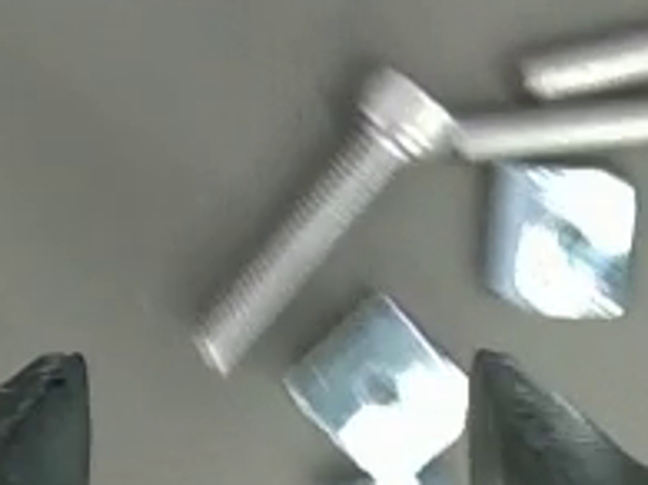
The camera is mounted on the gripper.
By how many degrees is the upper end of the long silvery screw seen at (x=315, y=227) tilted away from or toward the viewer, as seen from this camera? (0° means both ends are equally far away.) Toward by 7 degrees.
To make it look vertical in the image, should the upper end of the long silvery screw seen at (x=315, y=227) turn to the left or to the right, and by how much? Turn it left by 40 degrees.
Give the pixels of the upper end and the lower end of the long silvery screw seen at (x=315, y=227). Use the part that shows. (x=427, y=92) and (x=203, y=360)
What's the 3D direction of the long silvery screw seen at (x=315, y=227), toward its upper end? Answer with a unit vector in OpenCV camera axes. (0.64, -0.76, -0.13)
